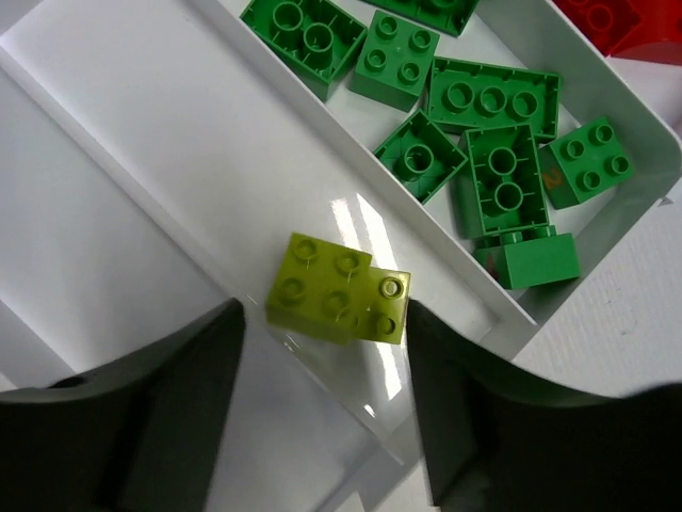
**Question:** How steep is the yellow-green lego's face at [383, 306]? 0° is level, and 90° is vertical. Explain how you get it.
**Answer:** Normal (right, down, forward): [0.04, -0.14, -0.99]
Up: [0.10, -0.05, -0.99]
Result: 7°

